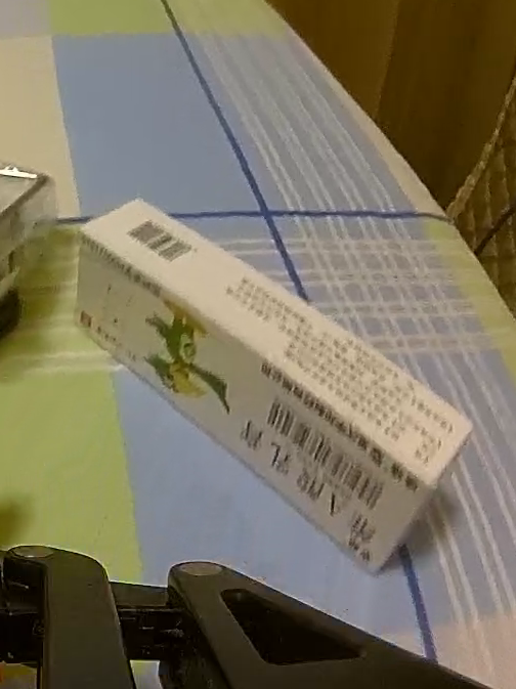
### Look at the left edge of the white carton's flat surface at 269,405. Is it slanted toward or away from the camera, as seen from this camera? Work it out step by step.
Normal (right, down, forward): x=-0.59, y=0.41, z=-0.69
Result: away from the camera

